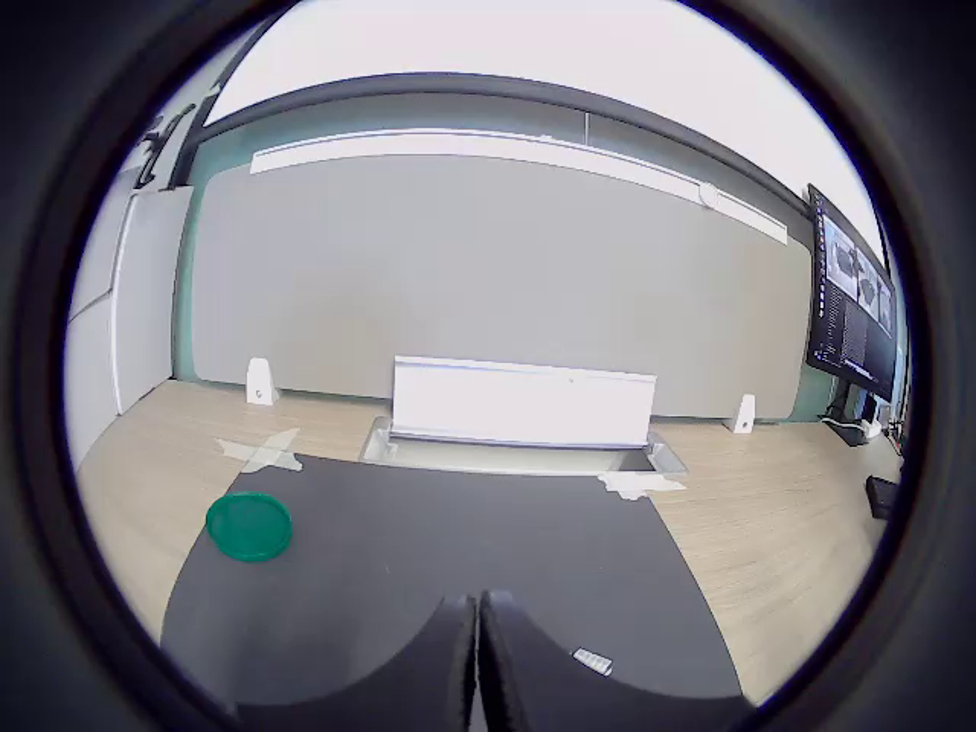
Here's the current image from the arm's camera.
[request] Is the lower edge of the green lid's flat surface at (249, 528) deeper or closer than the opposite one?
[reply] Closer
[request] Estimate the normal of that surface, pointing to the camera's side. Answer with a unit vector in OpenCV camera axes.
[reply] [0.09, -0.94, -0.31]
